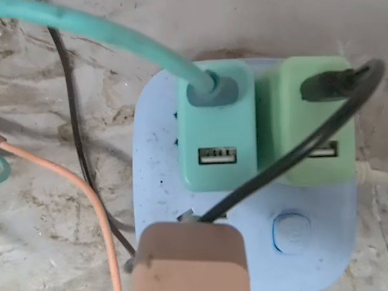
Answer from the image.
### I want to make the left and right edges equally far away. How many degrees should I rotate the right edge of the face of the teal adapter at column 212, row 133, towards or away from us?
turn it away from us by 3°

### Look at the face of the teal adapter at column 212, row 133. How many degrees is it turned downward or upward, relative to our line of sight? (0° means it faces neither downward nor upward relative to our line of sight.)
down by 2°

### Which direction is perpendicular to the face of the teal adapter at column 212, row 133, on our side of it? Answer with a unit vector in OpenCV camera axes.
(-0.10, 0.07, -0.99)

